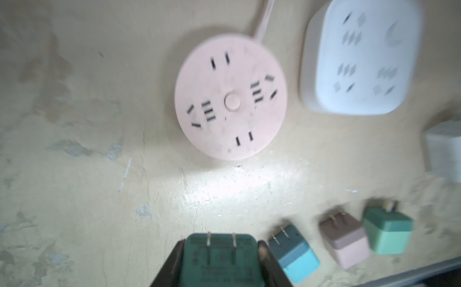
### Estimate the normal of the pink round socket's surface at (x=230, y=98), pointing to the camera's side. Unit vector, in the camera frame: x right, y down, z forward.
x=0.15, y=0.20, z=-0.97

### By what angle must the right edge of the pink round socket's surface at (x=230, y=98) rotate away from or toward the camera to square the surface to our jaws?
Turn it toward the camera by 5°

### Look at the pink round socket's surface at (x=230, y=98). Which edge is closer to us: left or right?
The left edge

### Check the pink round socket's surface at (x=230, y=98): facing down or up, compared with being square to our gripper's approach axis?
Up

